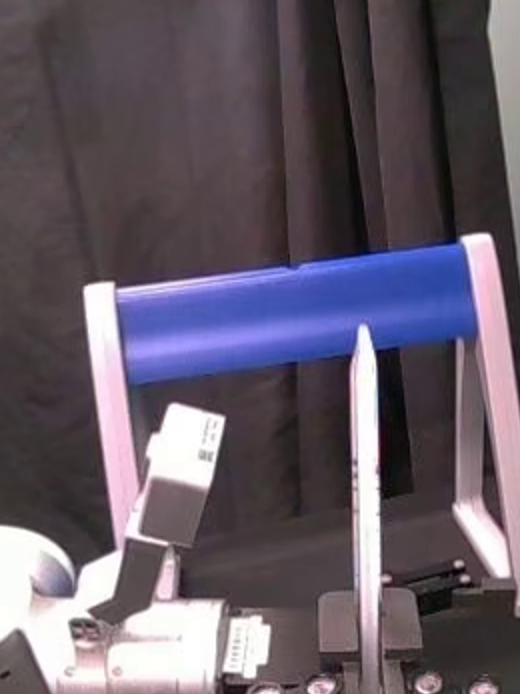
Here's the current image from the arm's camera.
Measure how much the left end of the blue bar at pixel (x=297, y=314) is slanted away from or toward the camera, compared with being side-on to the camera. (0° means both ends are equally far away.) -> Toward by 5 degrees.
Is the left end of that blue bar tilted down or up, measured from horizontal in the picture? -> Down.
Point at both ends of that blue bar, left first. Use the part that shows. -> (x=122, y=343) and (x=470, y=285)
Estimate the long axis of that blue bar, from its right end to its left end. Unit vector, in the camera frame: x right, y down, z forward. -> [-0.99, 0.17, -0.03]
